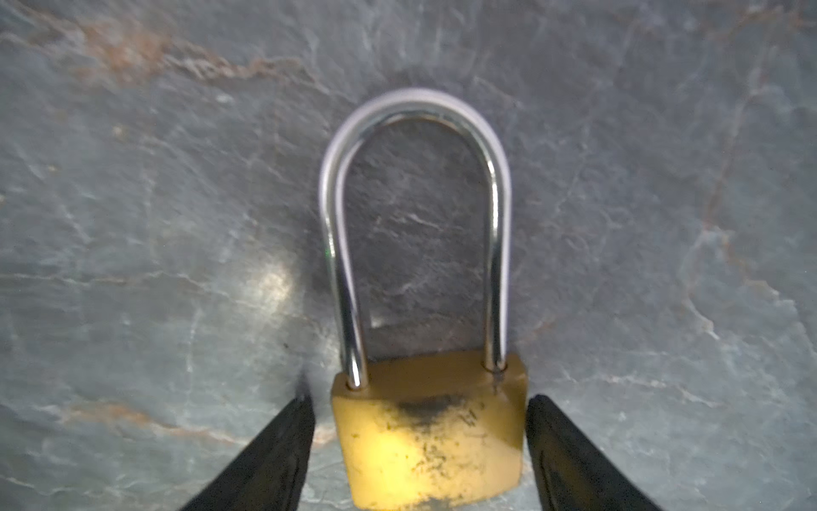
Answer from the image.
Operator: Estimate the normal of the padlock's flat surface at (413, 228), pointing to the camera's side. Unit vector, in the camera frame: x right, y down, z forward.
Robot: x=0.07, y=0.37, z=-0.93
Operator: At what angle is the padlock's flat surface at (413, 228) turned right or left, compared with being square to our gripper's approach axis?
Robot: Right by 4°
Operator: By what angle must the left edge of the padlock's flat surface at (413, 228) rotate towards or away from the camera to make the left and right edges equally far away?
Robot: Turn it away from the camera by 5°
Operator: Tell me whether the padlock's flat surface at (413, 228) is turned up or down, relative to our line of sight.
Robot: Down
